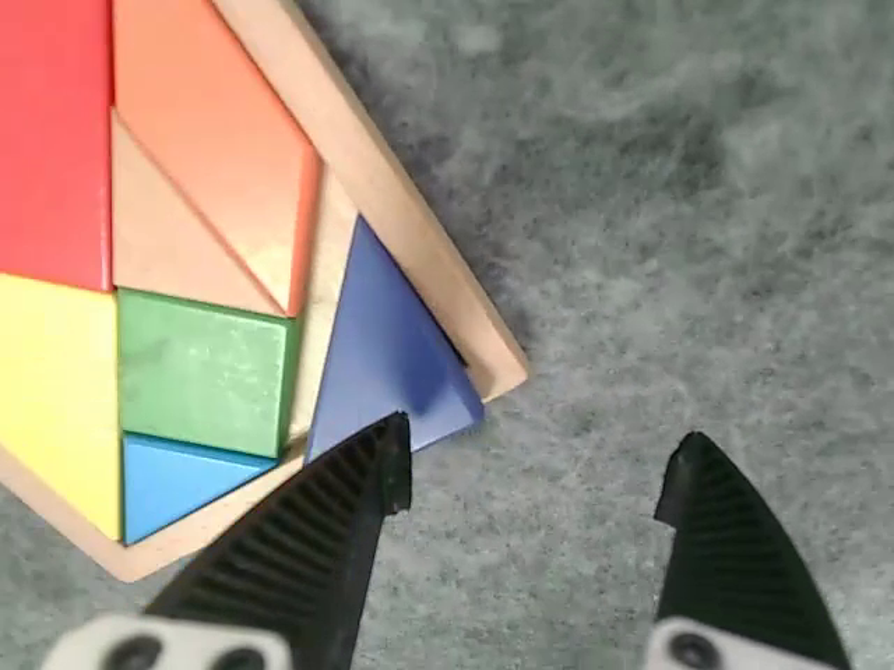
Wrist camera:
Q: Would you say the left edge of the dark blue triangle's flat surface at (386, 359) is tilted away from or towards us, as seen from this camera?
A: Away from us
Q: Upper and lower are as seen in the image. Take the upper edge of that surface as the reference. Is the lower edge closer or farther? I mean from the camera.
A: Farther
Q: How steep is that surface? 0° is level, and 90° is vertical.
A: 10°
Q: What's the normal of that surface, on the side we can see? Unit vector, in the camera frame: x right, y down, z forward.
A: [-0.14, 0.33, -0.93]
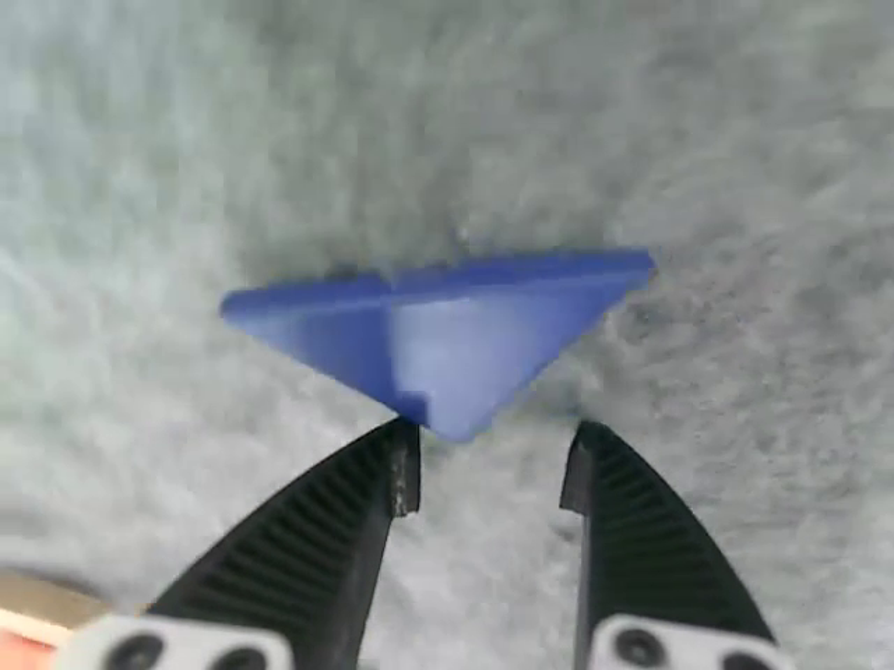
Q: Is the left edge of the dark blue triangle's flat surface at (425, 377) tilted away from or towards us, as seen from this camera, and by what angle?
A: 2° away from us
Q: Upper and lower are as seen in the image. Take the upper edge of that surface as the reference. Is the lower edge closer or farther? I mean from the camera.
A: Farther
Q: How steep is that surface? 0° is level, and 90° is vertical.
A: 1°
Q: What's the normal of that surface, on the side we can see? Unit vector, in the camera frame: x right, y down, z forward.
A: [0.00, 0.59, -0.81]
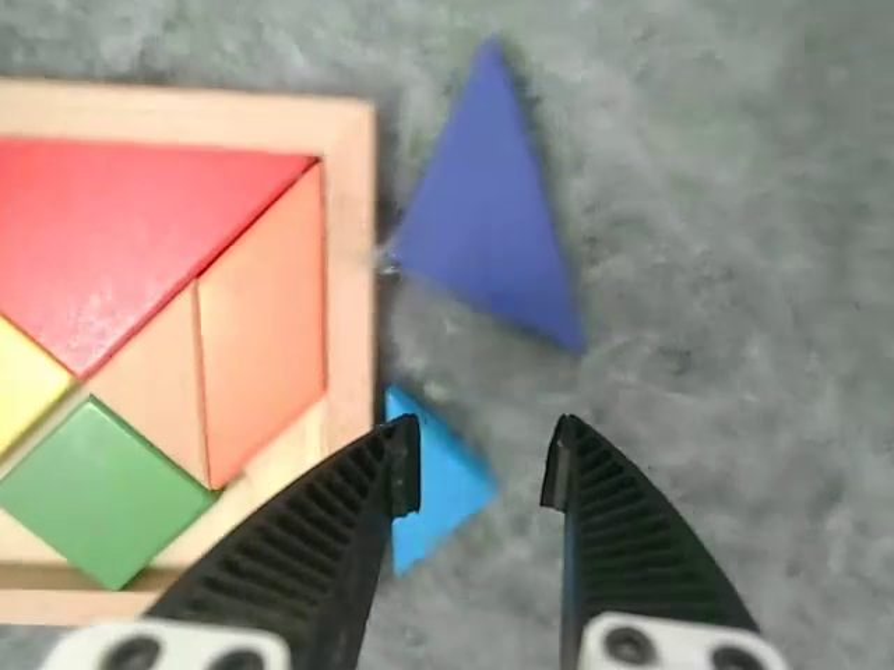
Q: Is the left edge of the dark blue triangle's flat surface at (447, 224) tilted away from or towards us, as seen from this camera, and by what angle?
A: 2° towards us
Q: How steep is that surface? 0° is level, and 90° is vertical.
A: 1°
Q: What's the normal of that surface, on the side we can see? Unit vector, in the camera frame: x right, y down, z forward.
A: [0.04, 0.28, -0.96]
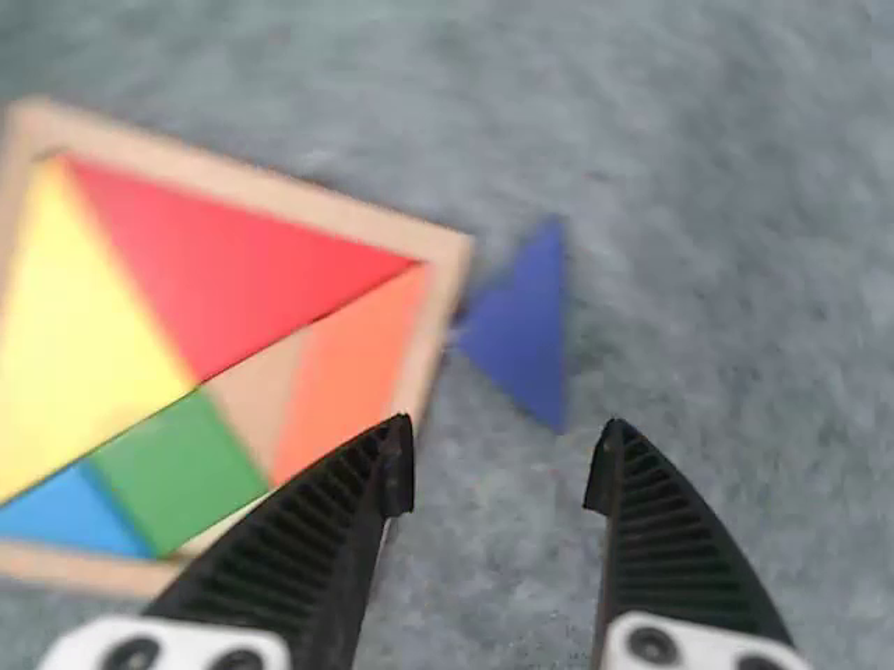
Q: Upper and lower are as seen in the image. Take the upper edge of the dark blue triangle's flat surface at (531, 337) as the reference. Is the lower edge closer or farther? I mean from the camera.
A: Farther
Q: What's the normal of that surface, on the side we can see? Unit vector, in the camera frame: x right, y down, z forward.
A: [0.22, 0.15, -0.96]
